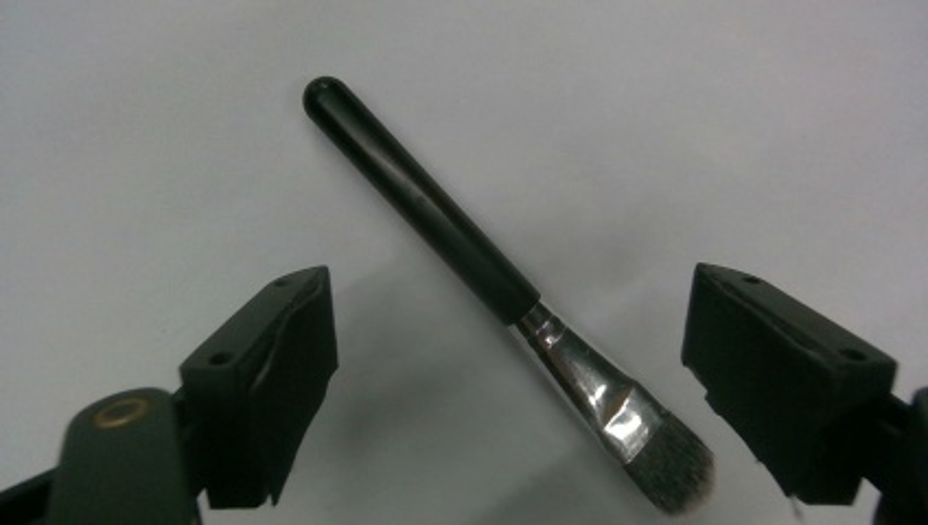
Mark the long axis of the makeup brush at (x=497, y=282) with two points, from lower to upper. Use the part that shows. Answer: (x=701, y=500) and (x=310, y=83)
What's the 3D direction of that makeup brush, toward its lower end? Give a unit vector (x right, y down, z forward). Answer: x=0.68, y=0.73, z=0.06
